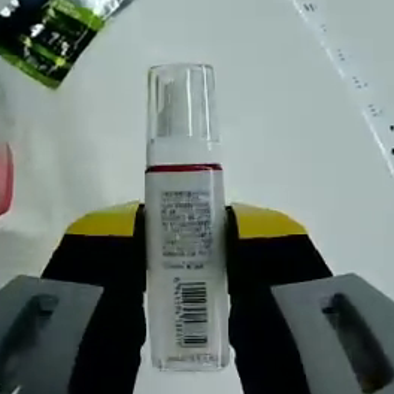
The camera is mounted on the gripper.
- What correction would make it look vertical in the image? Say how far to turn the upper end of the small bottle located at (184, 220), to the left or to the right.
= Turn it right by 2°
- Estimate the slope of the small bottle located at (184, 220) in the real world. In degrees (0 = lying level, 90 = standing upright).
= 10°
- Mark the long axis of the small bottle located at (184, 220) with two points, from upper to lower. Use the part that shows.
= (179, 65) and (190, 371)
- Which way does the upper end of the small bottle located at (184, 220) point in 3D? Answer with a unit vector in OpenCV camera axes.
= (-0.04, -1.00, -0.01)
